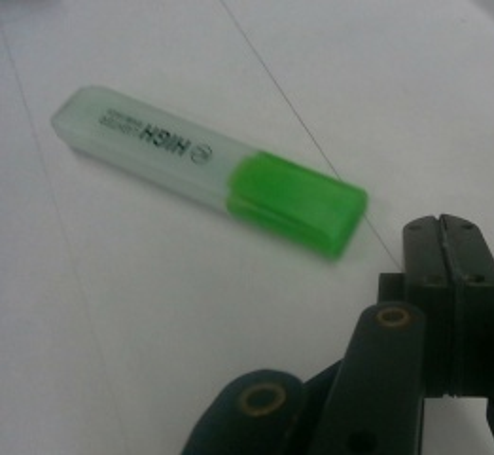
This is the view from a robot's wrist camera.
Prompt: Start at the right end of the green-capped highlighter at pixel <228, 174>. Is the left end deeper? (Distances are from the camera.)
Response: Yes.

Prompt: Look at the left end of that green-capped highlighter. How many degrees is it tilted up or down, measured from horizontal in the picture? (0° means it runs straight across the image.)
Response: 22° up.

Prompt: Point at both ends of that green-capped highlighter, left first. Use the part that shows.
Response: <58, 105> and <357, 226>

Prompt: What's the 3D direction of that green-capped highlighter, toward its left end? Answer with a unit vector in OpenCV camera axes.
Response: [-0.77, -0.36, 0.52]

